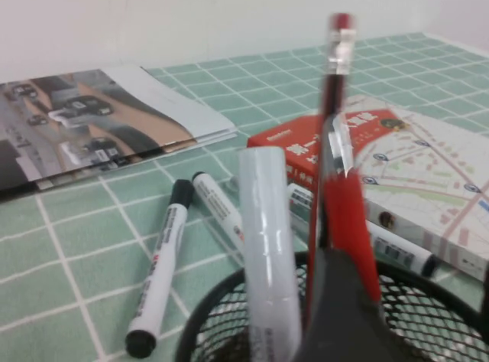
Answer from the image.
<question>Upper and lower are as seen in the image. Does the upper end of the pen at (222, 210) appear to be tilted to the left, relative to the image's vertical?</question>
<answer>Yep.</answer>
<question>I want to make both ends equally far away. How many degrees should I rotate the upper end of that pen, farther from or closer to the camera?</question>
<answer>Turn it 47° closer to the camera.</answer>
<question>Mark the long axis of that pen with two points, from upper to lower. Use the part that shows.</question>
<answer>(197, 171) and (246, 249)</answer>
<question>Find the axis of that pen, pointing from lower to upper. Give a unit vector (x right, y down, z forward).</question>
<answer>[-0.40, -0.54, 0.74]</answer>
